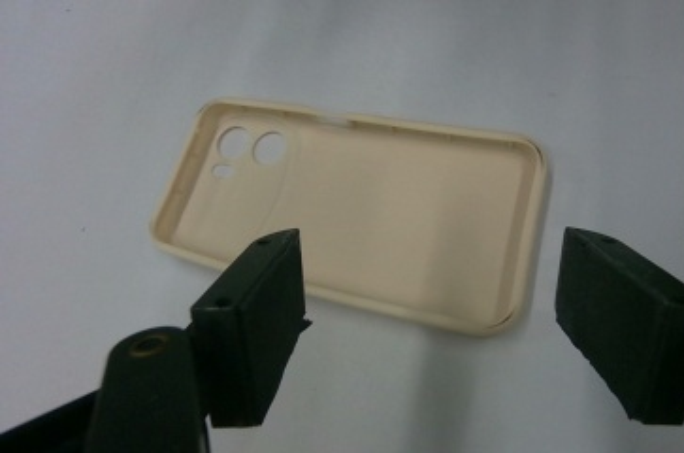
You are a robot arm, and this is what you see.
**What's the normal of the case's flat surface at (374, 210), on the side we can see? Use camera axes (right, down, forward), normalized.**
(-0.33, -0.30, -0.89)

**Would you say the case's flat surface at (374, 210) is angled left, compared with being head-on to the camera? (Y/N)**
Y

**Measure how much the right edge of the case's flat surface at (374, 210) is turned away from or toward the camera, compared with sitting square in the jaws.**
toward the camera by 12 degrees

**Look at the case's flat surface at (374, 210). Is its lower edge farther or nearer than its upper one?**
nearer

